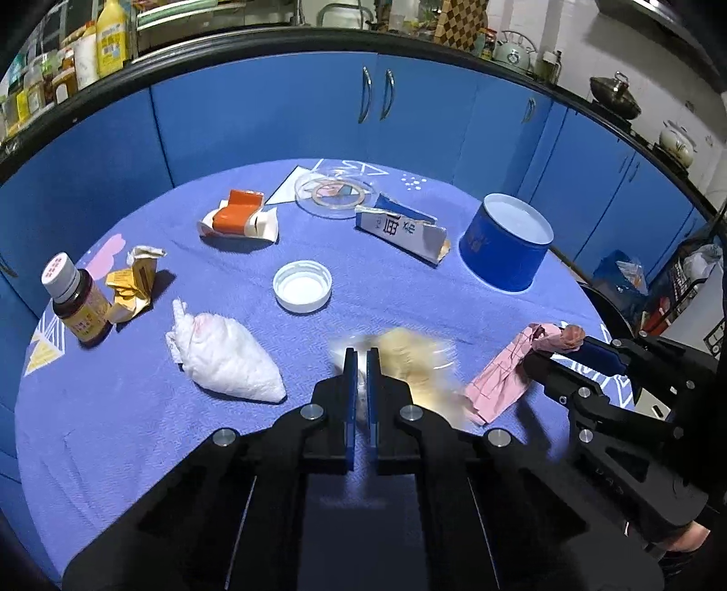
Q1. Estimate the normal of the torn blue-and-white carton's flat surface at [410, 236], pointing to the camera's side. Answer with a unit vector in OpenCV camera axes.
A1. [-0.53, 0.47, -0.70]

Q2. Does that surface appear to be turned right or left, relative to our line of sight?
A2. left

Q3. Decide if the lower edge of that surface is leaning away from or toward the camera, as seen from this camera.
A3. away from the camera

